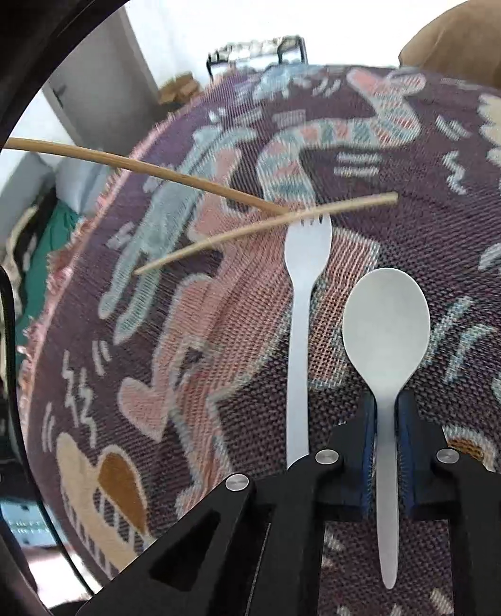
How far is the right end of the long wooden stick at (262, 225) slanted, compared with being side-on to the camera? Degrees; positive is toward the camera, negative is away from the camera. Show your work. Ends: right (397, 196); left (134, 273)
Axis, left to right (right, down, forward): [0.91, -0.22, -0.35]
Result: 18
